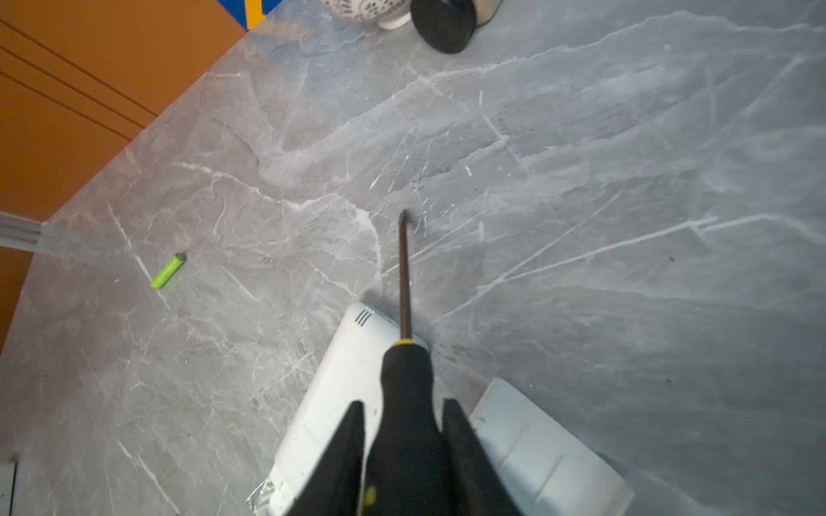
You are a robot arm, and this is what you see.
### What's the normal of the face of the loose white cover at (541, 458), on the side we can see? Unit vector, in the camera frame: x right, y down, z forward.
(-0.42, -0.28, -0.86)

